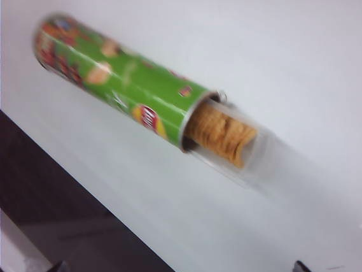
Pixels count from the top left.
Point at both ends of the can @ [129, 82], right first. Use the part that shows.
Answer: [205, 125] and [37, 29]
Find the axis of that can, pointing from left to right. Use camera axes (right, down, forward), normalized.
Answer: x=0.79, y=0.47, z=-0.38
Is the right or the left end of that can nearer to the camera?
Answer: Right.
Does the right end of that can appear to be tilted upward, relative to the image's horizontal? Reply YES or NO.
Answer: NO
